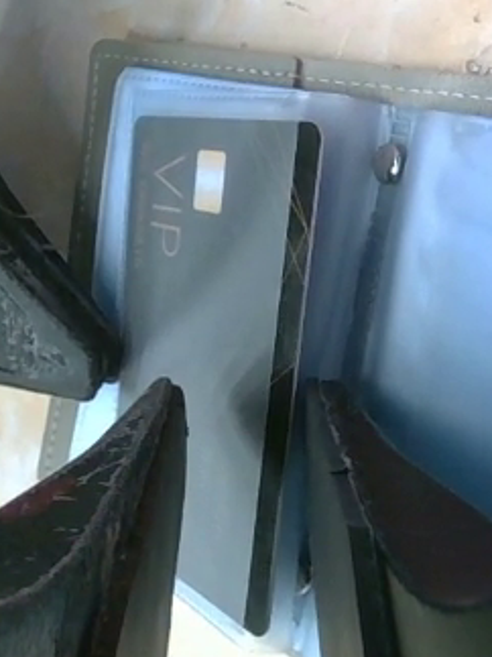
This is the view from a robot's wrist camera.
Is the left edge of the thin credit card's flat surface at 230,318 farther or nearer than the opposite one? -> farther
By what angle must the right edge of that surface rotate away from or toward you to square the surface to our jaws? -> turn it 48 deg away from me
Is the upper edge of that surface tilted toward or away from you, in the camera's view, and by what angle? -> 5 deg toward me
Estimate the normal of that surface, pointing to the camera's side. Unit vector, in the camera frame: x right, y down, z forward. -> x=-0.76, y=0.07, z=-0.65
